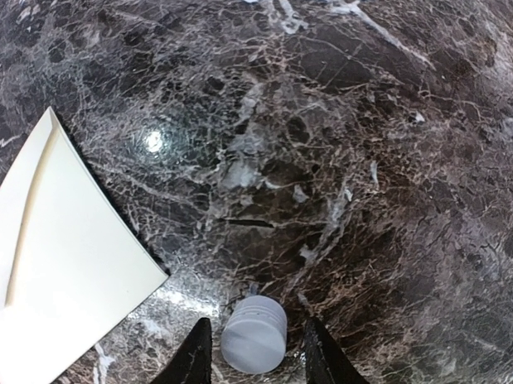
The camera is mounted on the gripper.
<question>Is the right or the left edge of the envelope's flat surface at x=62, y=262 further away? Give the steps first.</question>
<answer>Normal (right, down, forward): x=-0.10, y=0.00, z=-1.00
Result: Left.</answer>
